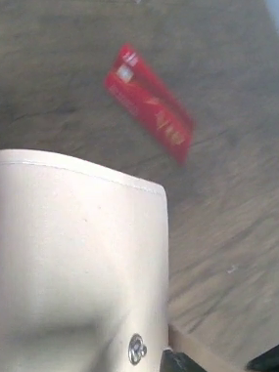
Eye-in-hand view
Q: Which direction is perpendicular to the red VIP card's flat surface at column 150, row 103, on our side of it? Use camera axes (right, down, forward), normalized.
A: [0.71, -0.33, -0.62]
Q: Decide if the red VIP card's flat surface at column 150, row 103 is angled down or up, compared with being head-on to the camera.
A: up
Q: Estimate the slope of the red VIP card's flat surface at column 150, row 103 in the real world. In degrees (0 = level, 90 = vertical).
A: 0°
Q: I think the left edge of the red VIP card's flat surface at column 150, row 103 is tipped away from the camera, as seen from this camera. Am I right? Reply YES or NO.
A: NO
